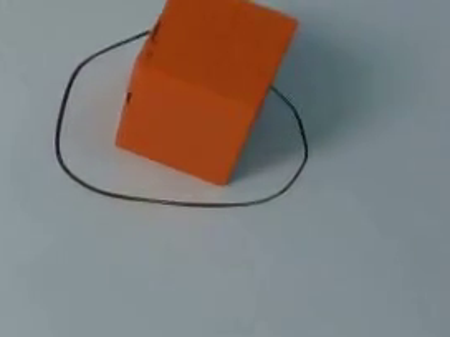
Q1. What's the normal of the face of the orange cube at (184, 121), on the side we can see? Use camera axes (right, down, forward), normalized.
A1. [-0.27, 0.72, -0.63]

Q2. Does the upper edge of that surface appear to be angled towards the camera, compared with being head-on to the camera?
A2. Yes

